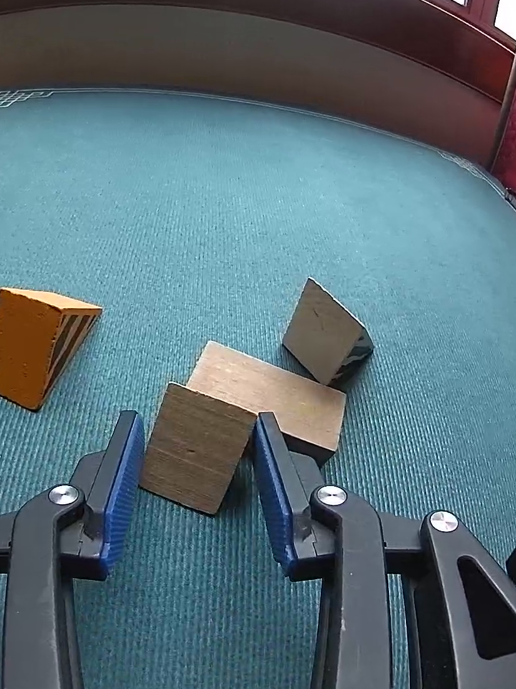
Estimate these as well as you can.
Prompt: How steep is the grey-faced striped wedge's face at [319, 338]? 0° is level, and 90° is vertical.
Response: 90 degrees

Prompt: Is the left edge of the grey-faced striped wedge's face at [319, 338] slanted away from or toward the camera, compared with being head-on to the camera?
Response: away

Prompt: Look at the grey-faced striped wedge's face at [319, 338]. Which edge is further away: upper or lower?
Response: lower

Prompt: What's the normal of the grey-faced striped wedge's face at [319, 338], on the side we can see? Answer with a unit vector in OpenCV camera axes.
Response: [-0.74, 0.39, -0.55]

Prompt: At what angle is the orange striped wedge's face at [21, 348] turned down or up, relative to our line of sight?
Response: down by 5 degrees

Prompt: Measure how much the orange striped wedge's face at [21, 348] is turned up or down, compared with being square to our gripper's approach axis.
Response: up by 15 degrees

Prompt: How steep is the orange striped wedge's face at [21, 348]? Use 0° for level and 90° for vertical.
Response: 44 degrees

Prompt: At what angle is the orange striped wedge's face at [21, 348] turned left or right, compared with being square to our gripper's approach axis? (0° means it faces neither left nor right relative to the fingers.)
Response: left by 6 degrees

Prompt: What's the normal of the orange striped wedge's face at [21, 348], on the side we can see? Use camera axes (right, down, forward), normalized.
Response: [0.08, 0.07, -0.99]

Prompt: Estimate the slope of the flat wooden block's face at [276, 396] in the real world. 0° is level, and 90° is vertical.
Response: 1 degree

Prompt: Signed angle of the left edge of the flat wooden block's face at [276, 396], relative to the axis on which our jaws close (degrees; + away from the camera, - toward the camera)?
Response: -6

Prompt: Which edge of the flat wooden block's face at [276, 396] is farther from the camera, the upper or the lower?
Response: upper

